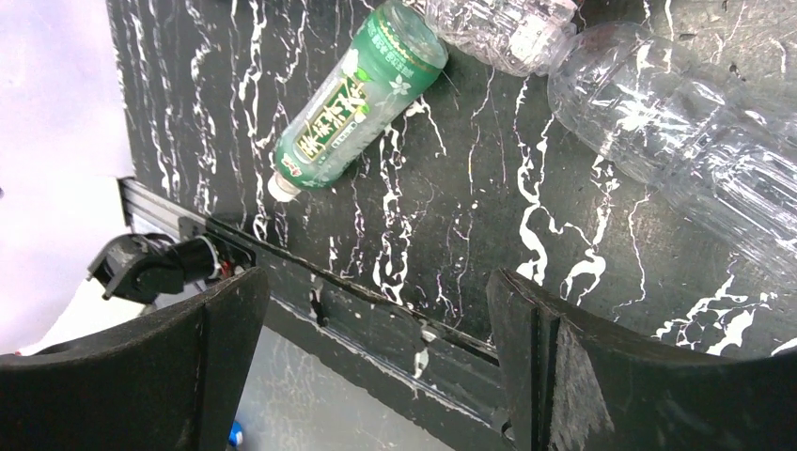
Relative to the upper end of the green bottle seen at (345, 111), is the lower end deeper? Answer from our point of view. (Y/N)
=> Y
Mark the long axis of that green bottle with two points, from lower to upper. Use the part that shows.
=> (273, 197) and (423, 20)
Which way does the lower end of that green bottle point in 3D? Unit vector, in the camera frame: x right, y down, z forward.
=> x=-0.62, y=0.46, z=0.63
